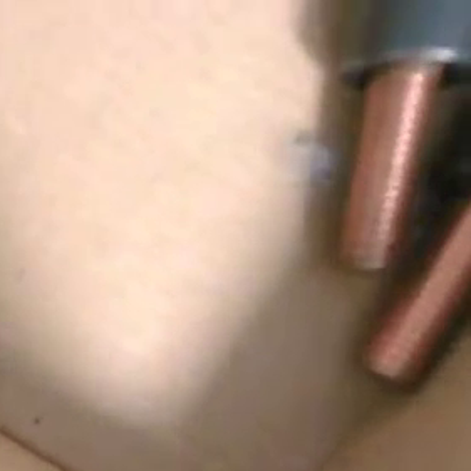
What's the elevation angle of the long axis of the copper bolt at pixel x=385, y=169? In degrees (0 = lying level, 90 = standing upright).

7 degrees

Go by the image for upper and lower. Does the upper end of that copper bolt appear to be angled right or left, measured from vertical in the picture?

right

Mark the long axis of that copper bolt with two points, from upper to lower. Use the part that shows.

x=407, y=62 and x=364, y=270

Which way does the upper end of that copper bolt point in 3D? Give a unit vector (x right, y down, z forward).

(0.13, -0.99, -0.02)

